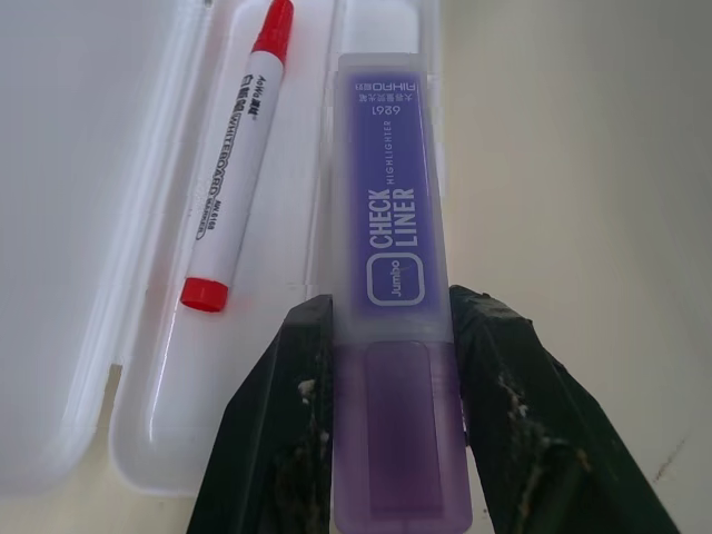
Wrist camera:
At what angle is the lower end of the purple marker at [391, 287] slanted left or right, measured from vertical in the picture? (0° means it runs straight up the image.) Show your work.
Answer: Ends: lower [406, 533]; upper [376, 52]
Result: 4 degrees right
